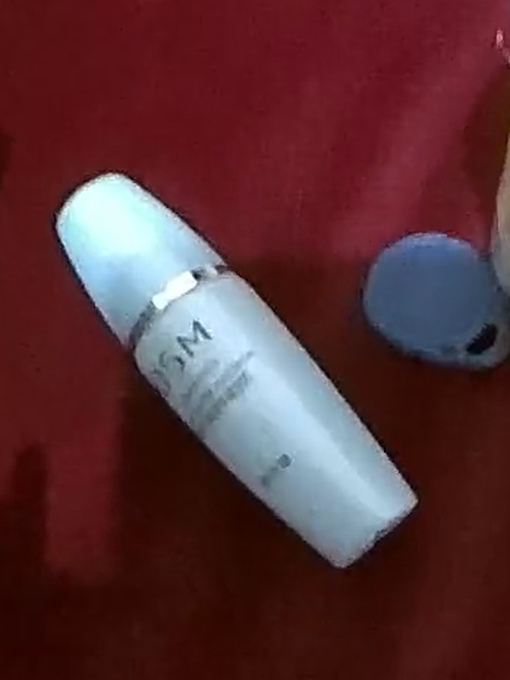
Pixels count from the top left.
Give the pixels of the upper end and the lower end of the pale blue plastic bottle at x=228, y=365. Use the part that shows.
x=82, y=184 and x=379, y=543
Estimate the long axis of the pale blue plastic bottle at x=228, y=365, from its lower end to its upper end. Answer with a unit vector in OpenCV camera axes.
x=-0.61, y=-0.72, z=0.31
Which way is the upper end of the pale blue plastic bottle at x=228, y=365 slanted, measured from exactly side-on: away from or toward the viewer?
Away
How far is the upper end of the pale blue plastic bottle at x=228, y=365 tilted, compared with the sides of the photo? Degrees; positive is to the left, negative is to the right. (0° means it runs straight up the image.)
40
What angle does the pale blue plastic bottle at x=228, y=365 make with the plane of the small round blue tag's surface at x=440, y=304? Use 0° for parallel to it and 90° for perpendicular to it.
5°
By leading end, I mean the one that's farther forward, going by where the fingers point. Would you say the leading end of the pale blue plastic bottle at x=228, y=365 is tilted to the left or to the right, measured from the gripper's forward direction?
Left
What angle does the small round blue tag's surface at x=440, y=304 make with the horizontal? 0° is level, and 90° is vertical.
4°
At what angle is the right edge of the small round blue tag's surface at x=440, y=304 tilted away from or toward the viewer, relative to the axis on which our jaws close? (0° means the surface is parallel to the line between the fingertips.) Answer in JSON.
{"direction": "toward", "degrees": 6}
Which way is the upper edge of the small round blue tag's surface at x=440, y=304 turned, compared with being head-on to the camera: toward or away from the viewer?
Away
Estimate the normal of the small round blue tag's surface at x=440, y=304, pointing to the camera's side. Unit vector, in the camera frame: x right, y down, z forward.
x=-0.13, y=-0.40, z=-0.91
